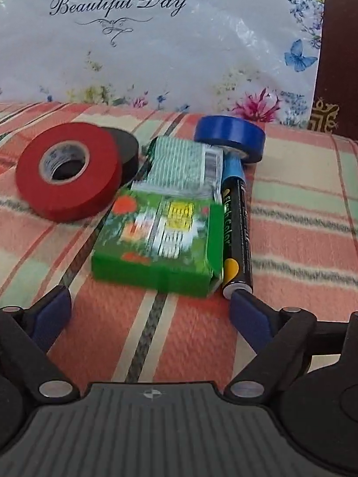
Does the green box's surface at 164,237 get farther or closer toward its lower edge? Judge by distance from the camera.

closer

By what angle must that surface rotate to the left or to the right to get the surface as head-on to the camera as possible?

turn it 3 degrees left

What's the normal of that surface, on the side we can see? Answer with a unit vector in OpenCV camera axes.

[0.07, -0.70, -0.71]

